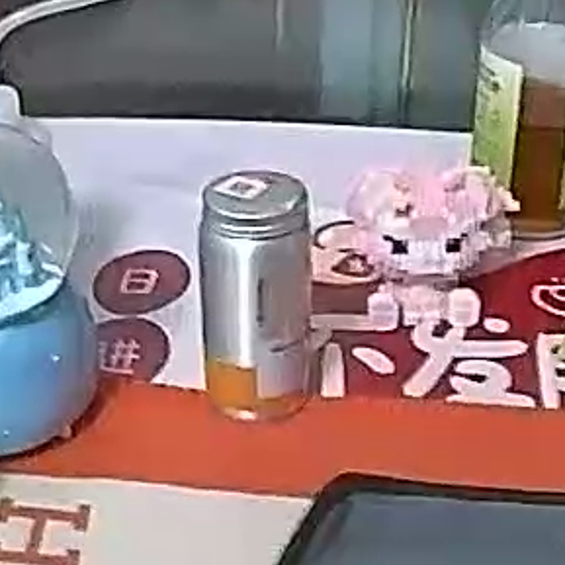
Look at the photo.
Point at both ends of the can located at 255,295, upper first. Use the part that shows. 255,170 and 256,419
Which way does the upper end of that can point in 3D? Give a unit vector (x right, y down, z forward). x=0.00, y=-0.90, z=-0.44
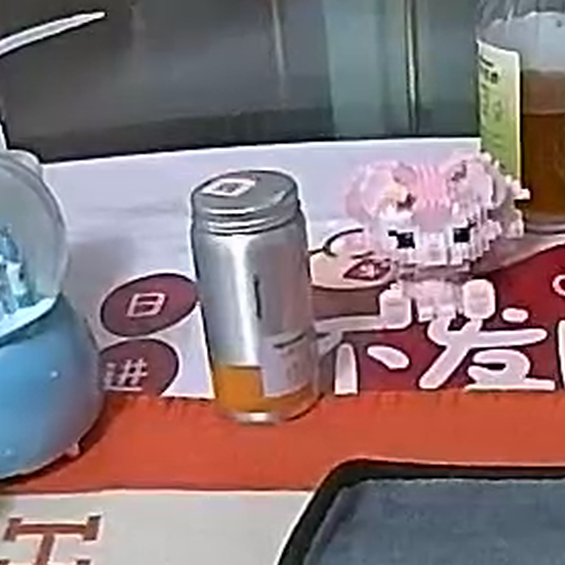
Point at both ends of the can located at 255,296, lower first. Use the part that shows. 273,421 and 239,170
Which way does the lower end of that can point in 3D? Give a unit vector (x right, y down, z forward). x=0.12, y=0.91, z=0.39
